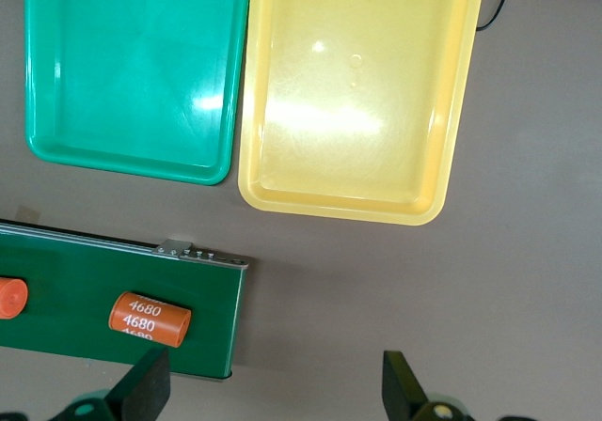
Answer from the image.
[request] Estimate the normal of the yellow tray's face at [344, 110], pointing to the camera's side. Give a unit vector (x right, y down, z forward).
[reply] [0.02, 0.16, -0.99]
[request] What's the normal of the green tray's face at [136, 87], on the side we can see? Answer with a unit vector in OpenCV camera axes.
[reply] [0.01, 0.15, -0.99]
